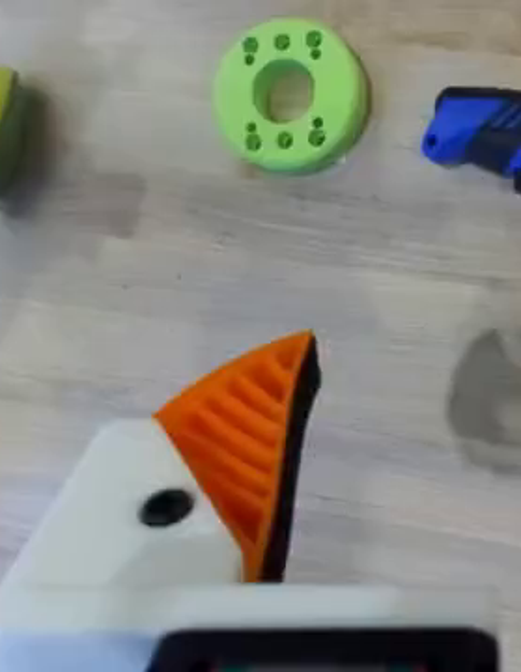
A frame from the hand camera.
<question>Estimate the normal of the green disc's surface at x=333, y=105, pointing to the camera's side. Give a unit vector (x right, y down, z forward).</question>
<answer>[-0.43, -0.01, -0.90]</answer>
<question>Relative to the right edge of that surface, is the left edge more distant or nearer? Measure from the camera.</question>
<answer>more distant</answer>
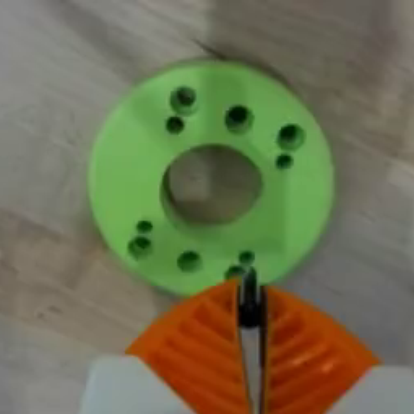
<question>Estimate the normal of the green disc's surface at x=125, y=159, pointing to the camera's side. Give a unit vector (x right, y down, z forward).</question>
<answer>[0.00, 0.38, -0.93]</answer>
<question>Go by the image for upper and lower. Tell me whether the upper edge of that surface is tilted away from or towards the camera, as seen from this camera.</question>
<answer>towards</answer>
